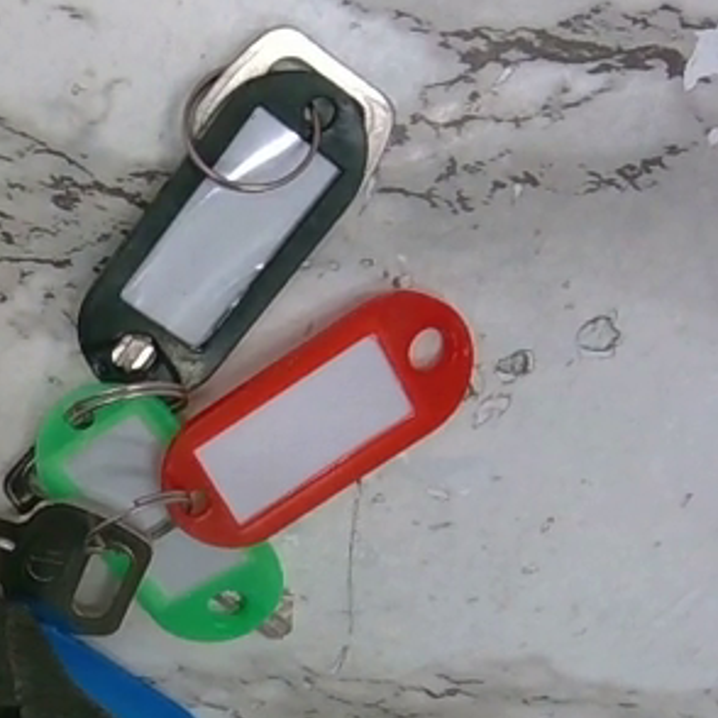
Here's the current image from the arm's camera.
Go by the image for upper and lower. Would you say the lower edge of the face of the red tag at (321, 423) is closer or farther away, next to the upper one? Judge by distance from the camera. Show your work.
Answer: Normal (right, down, forward): (0.39, 0.19, -0.90)
Result: Farther away.
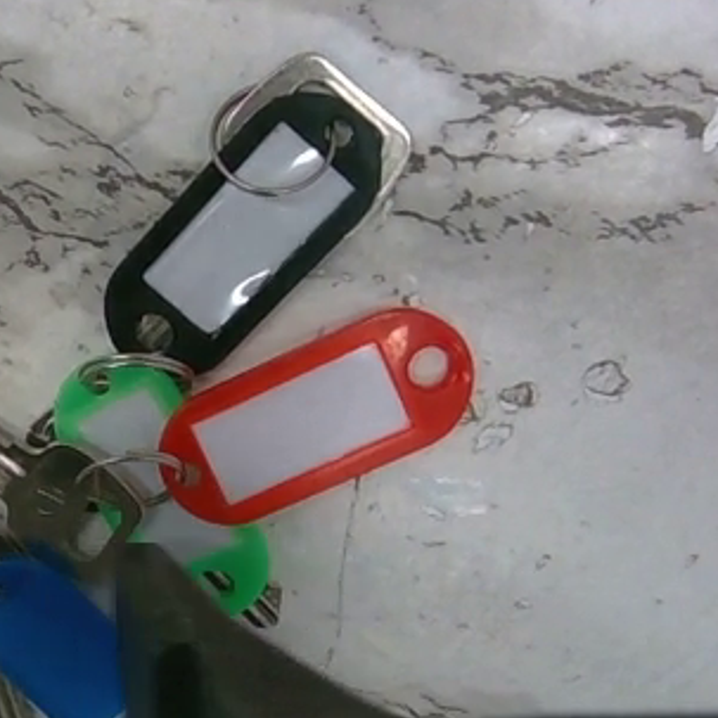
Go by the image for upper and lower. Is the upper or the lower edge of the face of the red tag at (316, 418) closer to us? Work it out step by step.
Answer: Normal (right, down, forward): (0.20, 0.16, -0.97)
Result: The upper edge.
